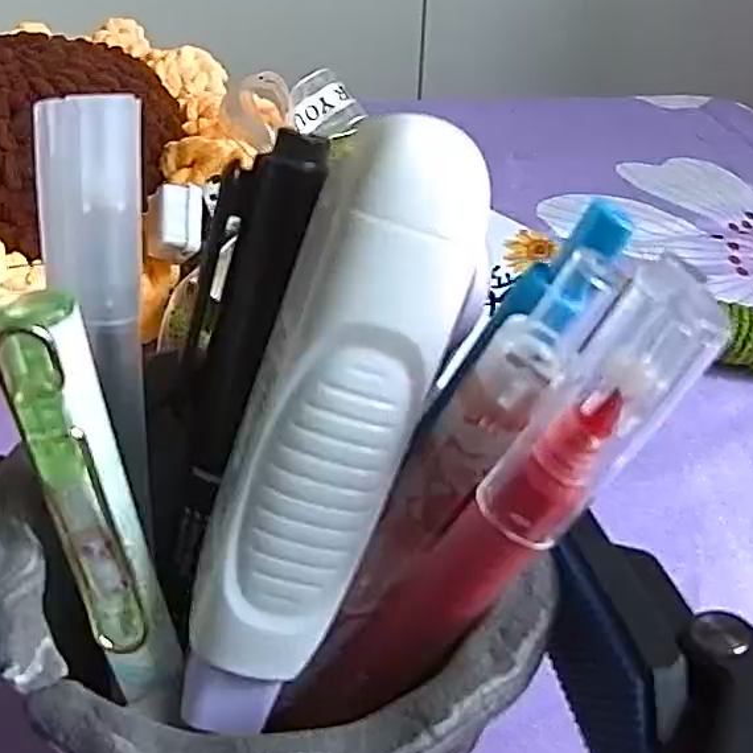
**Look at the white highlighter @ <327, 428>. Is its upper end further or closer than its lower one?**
closer

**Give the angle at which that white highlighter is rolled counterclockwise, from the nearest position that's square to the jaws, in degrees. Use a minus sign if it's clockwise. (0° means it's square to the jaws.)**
-18

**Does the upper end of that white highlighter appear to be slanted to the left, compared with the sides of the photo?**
no

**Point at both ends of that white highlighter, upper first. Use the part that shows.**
<433, 117> and <211, 733>

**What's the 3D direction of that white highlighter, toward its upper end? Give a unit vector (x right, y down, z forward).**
x=0.33, y=-0.92, z=-0.22

